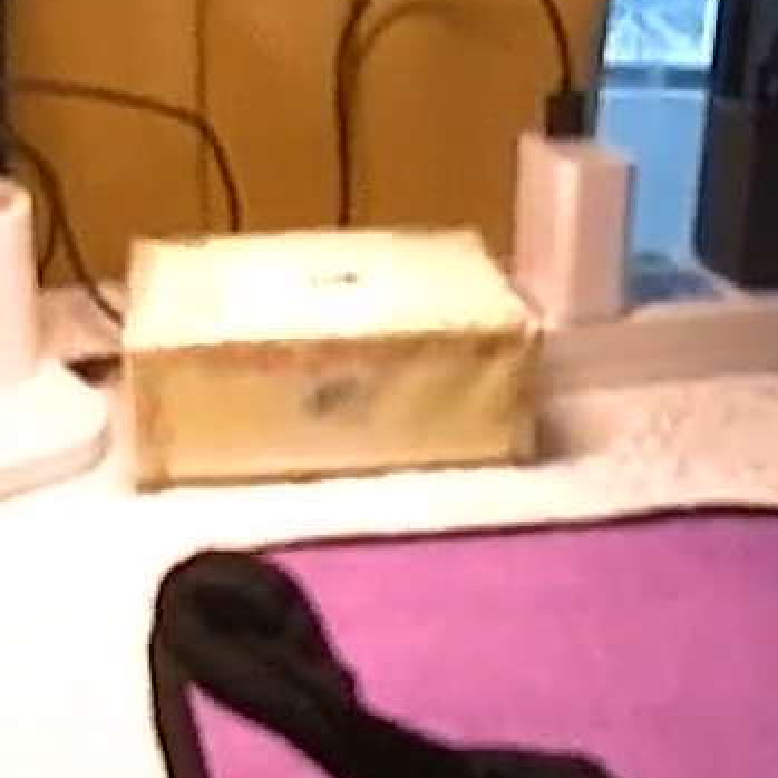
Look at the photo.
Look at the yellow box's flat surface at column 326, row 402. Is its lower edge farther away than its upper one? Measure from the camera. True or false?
True.
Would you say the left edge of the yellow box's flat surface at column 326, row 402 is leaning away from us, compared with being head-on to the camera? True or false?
False.
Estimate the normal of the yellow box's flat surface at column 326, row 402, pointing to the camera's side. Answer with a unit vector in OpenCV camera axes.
[0.17, 0.40, -0.90]
